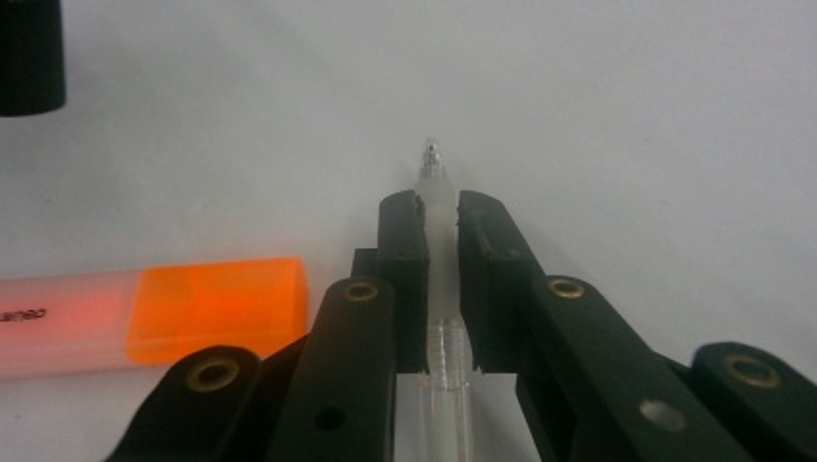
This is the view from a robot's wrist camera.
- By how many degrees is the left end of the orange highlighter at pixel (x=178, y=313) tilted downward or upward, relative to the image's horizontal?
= 6 deg down
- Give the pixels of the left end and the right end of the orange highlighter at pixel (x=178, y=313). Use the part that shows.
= (x=0, y=334) and (x=308, y=299)
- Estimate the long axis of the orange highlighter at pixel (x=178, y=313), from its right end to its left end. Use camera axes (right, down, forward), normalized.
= [-0.99, 0.11, -0.04]
